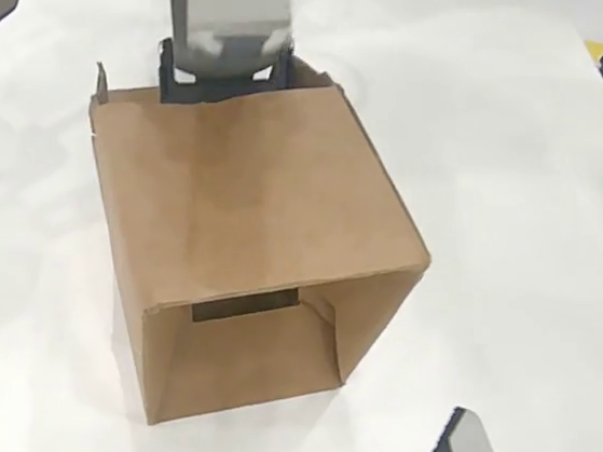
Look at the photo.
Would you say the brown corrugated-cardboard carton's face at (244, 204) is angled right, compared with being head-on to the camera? yes
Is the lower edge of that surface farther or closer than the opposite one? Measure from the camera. closer
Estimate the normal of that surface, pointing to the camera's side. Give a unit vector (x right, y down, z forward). [0.18, -0.68, -0.71]
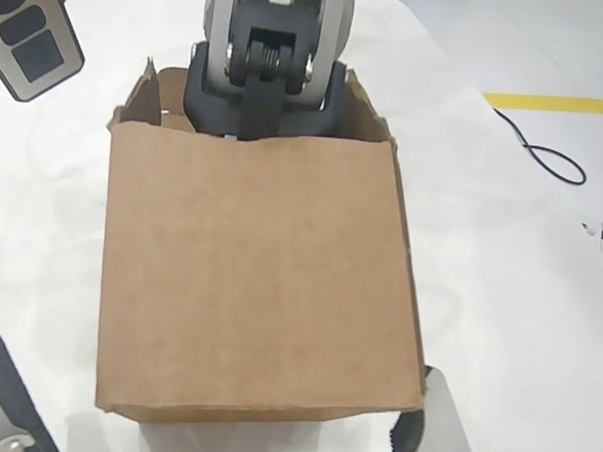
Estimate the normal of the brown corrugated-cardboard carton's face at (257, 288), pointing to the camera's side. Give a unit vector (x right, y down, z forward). [0.22, -0.52, -0.83]
